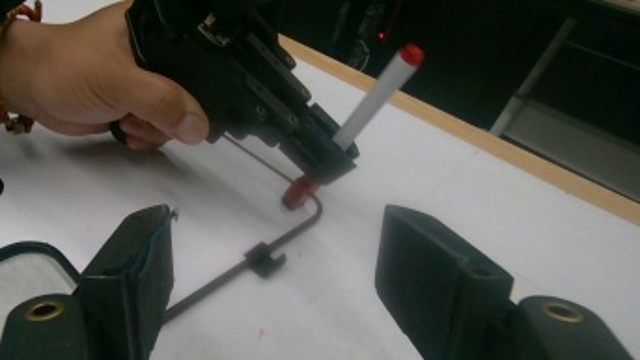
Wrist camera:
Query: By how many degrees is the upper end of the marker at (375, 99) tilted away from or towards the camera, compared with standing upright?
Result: 22 deg away
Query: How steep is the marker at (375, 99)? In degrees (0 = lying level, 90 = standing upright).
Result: 61 deg
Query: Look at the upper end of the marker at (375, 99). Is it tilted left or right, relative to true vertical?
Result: right
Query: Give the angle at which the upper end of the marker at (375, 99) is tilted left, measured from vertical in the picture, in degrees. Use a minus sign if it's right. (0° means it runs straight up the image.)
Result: -40
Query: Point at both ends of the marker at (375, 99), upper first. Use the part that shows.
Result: (418, 47) and (337, 145)
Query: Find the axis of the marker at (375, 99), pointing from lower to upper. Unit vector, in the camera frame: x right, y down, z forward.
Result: [0.63, -0.75, -0.20]
